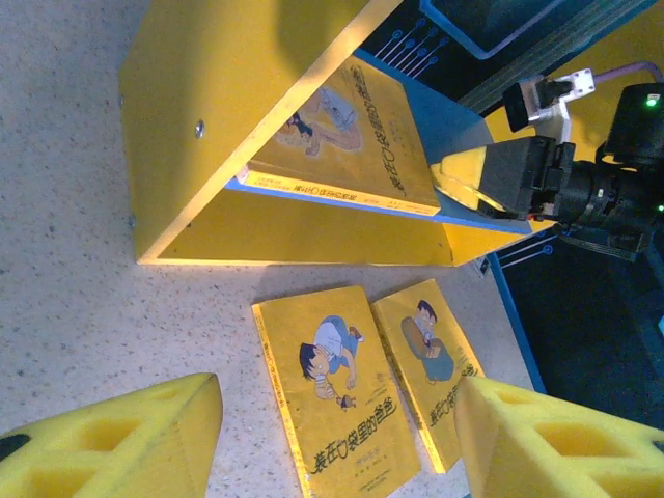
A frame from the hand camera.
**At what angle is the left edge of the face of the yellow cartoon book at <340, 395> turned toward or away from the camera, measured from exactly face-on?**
Toward the camera by 40°.

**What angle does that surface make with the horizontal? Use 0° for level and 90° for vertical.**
1°.

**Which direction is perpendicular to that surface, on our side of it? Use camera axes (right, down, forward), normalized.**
[0.62, -0.39, -0.68]

